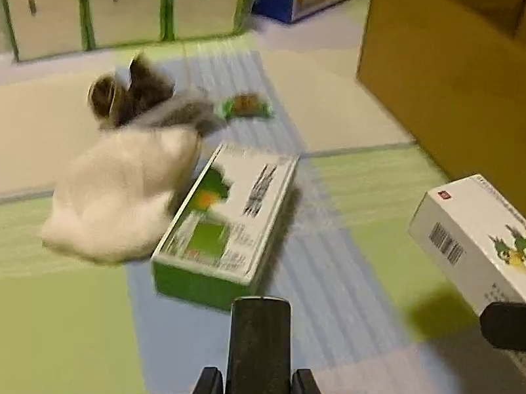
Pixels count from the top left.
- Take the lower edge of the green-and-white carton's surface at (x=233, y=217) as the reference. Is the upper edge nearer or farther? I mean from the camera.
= farther
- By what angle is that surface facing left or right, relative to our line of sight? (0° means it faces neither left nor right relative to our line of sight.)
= 2° right
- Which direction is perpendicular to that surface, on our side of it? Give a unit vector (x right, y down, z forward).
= x=0.06, y=-0.76, z=-0.65
